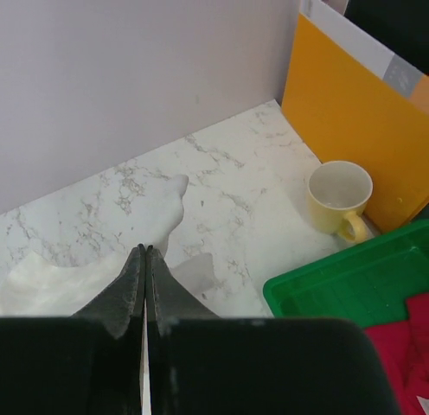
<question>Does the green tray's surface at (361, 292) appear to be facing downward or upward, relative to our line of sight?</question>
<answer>up</answer>
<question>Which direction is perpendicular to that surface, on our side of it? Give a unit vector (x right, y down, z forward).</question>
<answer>x=-0.16, y=-0.48, z=-0.86</answer>
